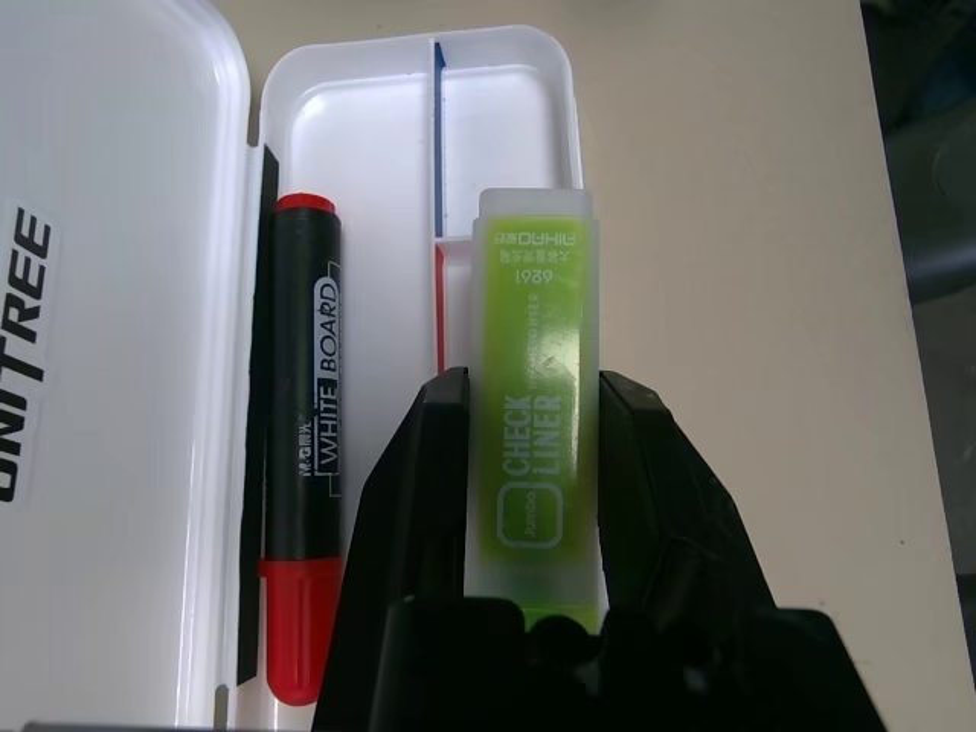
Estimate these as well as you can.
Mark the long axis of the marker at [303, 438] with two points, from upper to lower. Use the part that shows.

[305, 193] and [301, 705]

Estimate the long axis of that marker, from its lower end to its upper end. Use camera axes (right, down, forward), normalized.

[-0.05, -0.98, 0.20]

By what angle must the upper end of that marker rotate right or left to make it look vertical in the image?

0°

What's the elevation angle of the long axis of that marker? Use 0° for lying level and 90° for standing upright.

1°

